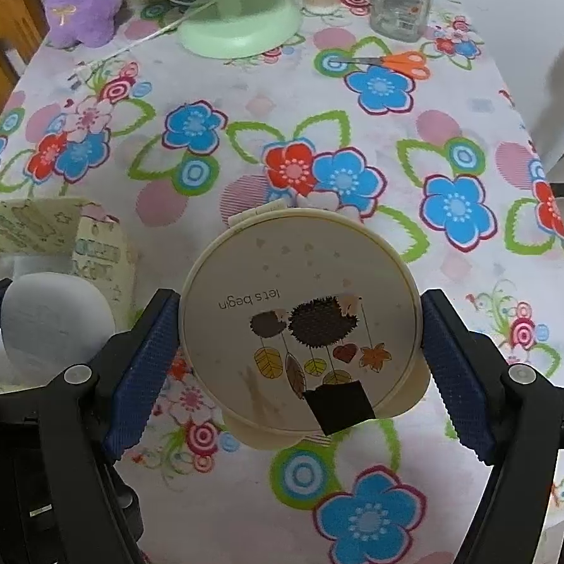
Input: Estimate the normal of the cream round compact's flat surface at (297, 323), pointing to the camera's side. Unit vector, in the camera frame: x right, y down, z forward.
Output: [-0.08, 0.19, -0.98]
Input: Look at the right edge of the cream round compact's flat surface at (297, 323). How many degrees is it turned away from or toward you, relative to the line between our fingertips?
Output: 2° toward
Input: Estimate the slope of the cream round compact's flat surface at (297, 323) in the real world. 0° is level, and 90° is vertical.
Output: 30°
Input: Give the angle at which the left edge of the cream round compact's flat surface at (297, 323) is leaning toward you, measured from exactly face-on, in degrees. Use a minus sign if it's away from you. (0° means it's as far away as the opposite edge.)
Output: -2
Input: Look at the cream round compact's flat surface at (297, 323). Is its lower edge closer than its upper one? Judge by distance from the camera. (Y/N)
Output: N
